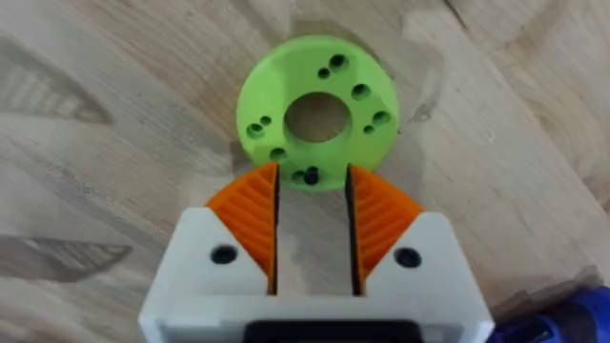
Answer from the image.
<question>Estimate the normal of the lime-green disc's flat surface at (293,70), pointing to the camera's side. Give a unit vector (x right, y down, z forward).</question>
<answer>(0.01, 0.51, -0.86)</answer>
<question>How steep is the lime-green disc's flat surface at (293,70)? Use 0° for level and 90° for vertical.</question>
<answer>0 degrees</answer>
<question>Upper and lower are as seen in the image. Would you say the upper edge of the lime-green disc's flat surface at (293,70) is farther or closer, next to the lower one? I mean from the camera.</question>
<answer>Closer</answer>
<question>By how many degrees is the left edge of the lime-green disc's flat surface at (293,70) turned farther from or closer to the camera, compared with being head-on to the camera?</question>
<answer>Farther by 1 degree</answer>
